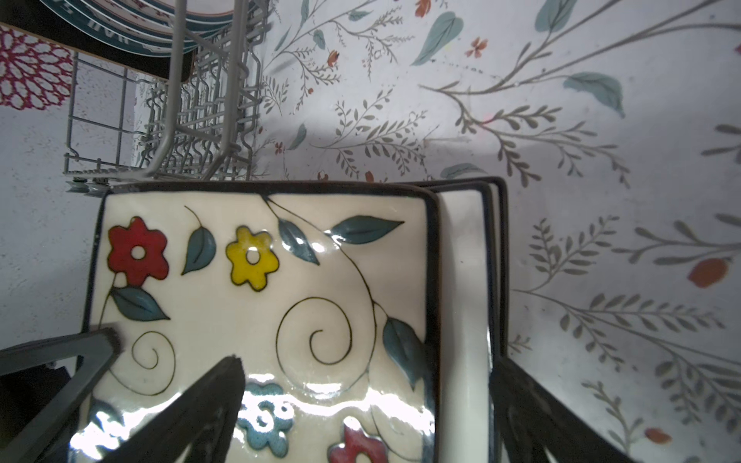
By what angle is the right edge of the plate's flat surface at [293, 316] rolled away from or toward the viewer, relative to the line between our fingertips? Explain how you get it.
Normal (right, down, forward): (-0.25, -0.04, -0.97)
Line between the fingertips: (1.00, 0.00, 0.02)
Result: 15° toward.
